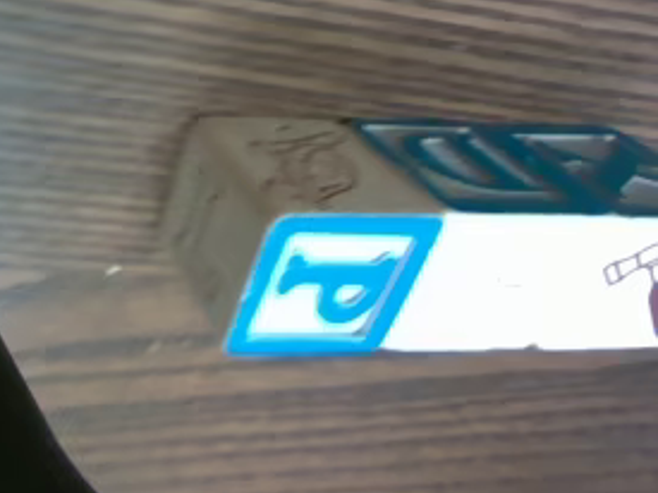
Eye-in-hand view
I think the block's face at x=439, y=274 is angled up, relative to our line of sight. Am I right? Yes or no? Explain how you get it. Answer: Normal (right, down, forward): x=0.49, y=0.60, z=-0.63
Result: no
